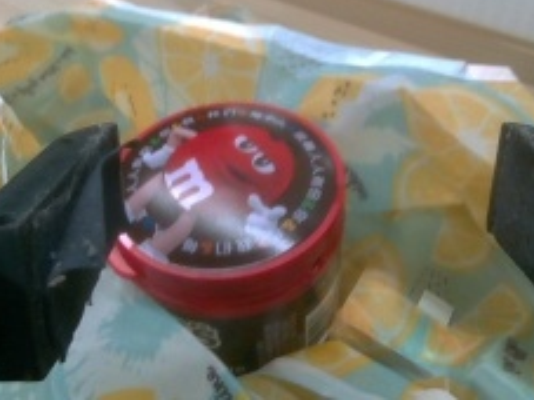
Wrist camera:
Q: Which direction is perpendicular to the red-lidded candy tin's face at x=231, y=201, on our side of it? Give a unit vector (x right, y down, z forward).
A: x=-0.06, y=-0.58, z=-0.81
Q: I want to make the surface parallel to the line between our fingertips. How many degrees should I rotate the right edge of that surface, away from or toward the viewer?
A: turn it away from the viewer by 4 deg
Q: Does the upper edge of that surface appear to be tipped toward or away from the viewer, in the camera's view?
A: away from the viewer
